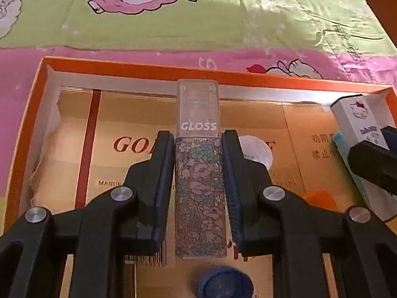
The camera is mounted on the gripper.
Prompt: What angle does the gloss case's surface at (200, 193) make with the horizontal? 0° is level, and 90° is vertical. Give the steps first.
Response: Normal (right, down, forward): x=0.08, y=-0.32, z=-0.94
Up: x=0.19, y=-0.40, z=-0.90
Result: 8 deg

